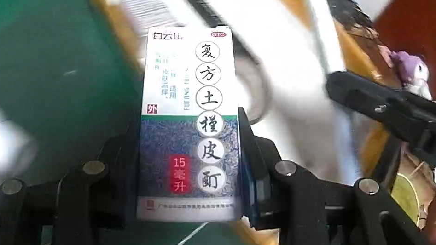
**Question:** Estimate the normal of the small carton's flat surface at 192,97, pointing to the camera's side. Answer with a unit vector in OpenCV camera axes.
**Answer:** [0.05, -0.25, -0.97]

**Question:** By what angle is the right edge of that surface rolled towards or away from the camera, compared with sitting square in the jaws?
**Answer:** 3° towards.

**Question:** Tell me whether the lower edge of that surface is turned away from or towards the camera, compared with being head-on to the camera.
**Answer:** Towards.

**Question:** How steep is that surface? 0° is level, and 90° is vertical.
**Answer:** 21°.

